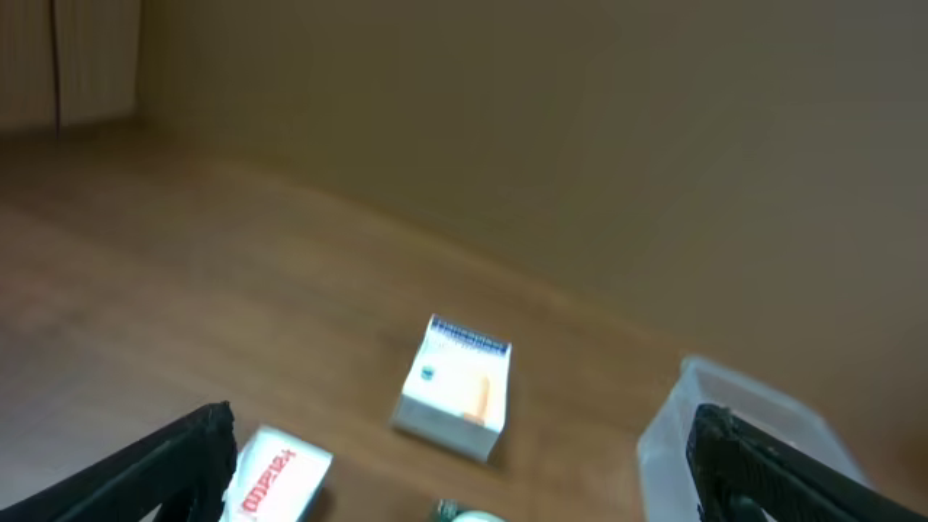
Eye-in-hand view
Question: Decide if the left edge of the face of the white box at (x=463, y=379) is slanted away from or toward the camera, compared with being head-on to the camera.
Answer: Toward.

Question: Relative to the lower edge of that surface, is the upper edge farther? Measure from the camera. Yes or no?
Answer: Yes.

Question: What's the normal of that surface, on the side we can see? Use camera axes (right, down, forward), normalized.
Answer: (0.36, -0.81, -0.46)

